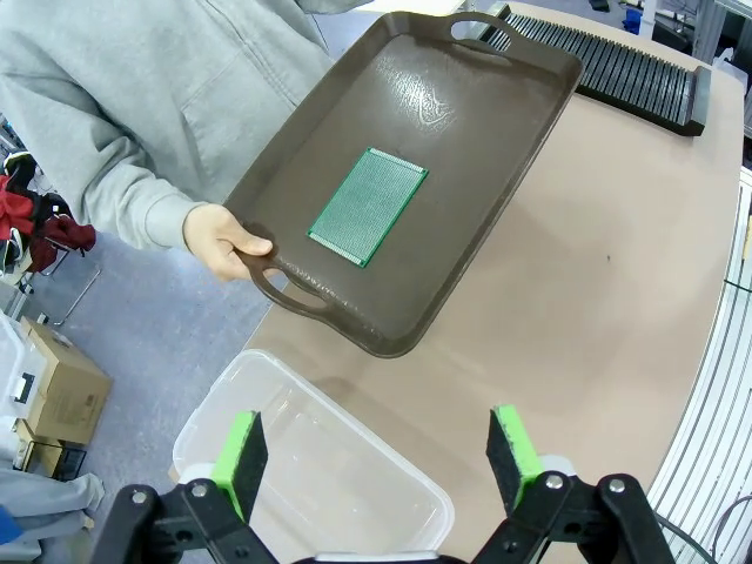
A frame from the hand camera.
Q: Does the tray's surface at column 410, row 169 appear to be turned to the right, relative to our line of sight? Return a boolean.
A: false
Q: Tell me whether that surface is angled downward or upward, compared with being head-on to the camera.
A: upward
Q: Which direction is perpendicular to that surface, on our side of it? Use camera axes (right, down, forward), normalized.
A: [-0.31, -0.28, -0.91]
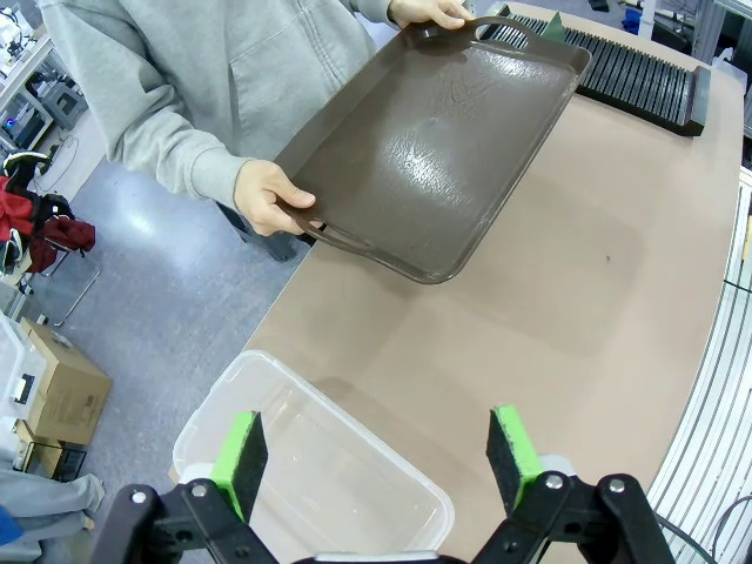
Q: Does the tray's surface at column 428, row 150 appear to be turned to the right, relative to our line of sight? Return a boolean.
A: false
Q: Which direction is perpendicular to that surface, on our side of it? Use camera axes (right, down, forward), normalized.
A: [-0.35, -0.38, -0.86]
